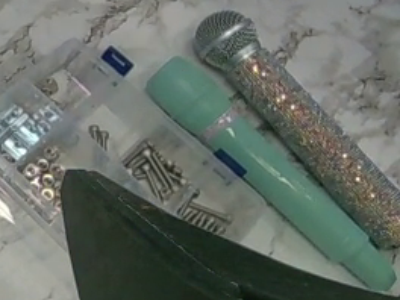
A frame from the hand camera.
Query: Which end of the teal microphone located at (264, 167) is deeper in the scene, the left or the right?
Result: Right.
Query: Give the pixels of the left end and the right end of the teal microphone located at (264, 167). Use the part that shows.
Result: (159, 69) and (392, 286)
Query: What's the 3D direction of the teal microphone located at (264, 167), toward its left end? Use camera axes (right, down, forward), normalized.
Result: x=-0.69, y=-0.72, z=-0.12
